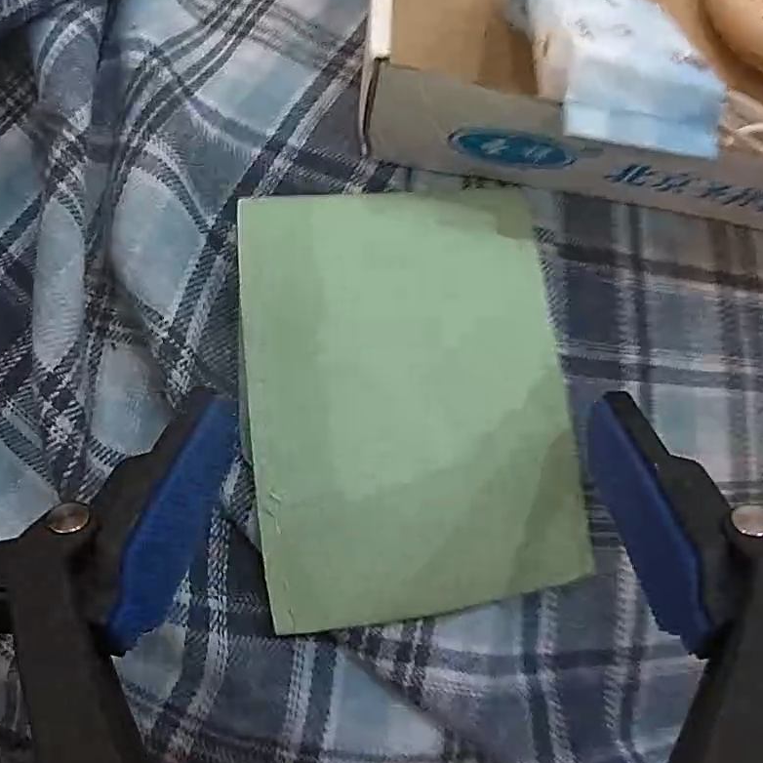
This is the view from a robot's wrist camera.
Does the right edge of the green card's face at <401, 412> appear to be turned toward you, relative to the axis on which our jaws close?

no

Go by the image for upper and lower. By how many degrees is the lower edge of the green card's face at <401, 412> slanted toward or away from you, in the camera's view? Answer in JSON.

{"direction": "toward", "degrees": 6}

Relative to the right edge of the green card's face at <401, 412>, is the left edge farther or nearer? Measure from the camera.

nearer

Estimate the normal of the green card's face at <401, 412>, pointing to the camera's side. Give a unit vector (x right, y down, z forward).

[0.16, -0.15, -0.98]

